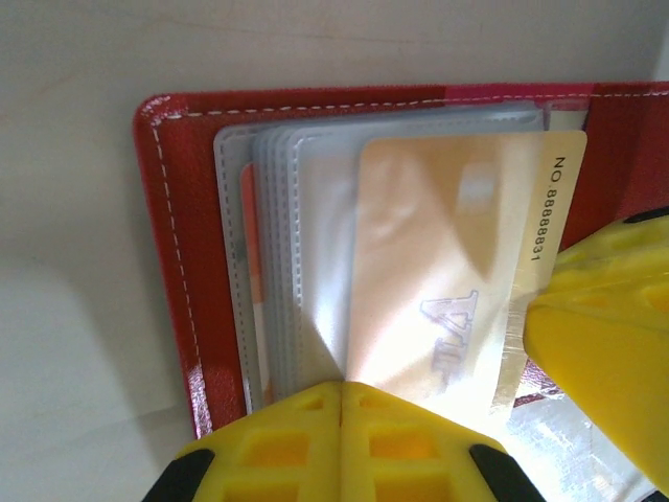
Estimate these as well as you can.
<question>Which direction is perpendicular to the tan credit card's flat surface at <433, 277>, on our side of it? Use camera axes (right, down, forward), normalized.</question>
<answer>(0.40, 0.38, -0.83)</answer>
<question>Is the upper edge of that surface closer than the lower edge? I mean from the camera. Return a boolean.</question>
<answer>true</answer>
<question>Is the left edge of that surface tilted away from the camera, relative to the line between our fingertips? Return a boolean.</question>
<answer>false</answer>
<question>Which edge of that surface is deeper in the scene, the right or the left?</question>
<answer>the right edge</answer>
